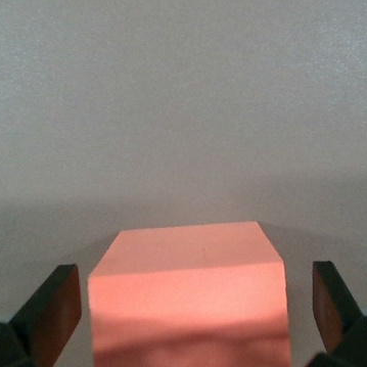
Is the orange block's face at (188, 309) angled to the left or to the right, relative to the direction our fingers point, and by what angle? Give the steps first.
Normal (right, down, forward): (-0.04, 0.06, -1.00)
Fingers: (0.09, -0.26, 0.96)
Result: To the right by 3°
